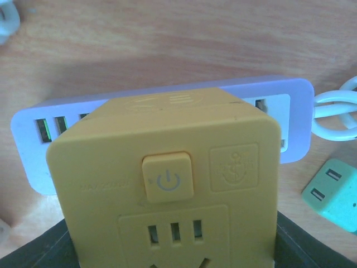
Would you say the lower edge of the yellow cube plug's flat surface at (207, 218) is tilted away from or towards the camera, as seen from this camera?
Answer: Away
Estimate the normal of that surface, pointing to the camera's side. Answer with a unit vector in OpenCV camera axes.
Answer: x=0.07, y=0.31, z=-0.95
